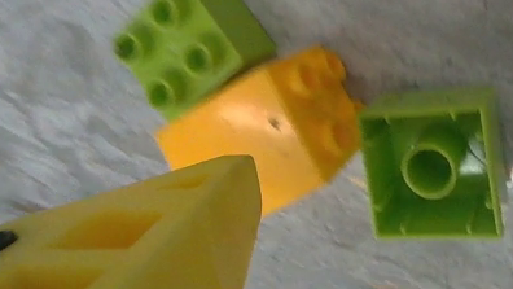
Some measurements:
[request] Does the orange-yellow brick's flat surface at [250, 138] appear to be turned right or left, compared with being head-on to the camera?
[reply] left
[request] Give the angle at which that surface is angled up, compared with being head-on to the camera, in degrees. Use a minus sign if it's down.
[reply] -22
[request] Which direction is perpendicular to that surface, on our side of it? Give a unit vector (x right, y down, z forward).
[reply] (-0.53, 0.32, -0.79)
